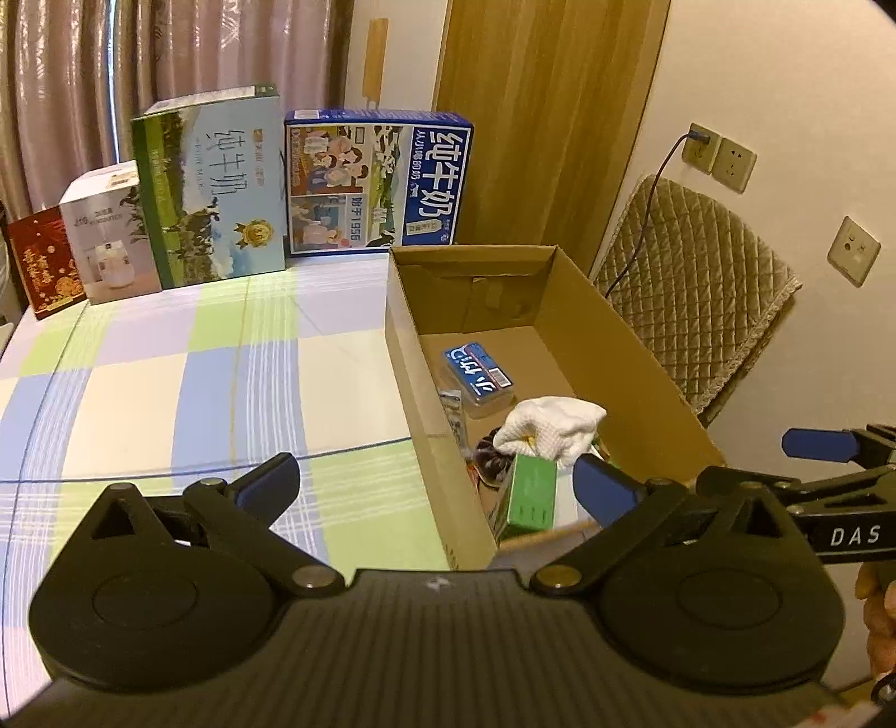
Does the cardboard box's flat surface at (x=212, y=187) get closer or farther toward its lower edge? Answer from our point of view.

Farther

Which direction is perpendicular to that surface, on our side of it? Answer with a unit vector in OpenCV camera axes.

x=0.39, y=0.70, z=-0.60

